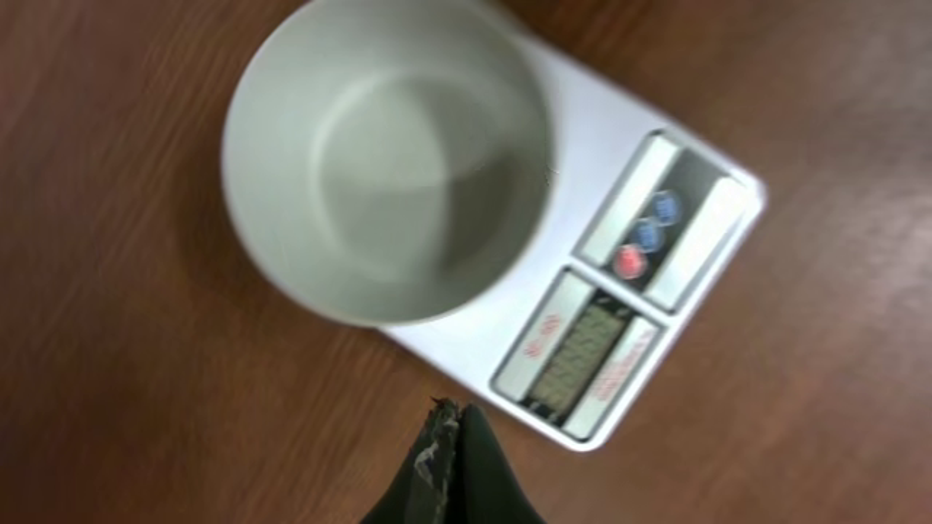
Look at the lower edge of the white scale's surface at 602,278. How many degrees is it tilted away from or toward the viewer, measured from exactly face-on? 6° away from the viewer
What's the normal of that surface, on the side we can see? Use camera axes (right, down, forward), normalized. [-0.03, 0.07, -1.00]
